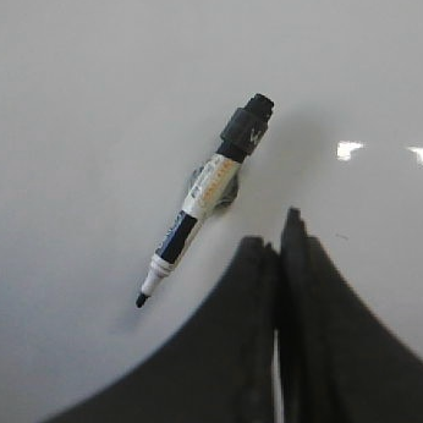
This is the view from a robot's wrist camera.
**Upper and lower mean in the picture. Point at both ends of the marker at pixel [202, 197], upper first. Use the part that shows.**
[264, 96] and [136, 306]

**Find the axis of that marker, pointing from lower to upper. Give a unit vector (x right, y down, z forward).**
x=0.52, y=-0.85, z=-0.11

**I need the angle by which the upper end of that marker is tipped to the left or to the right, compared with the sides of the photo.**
Right by 32 degrees

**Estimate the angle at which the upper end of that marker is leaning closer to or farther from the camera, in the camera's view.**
Closer by 6 degrees

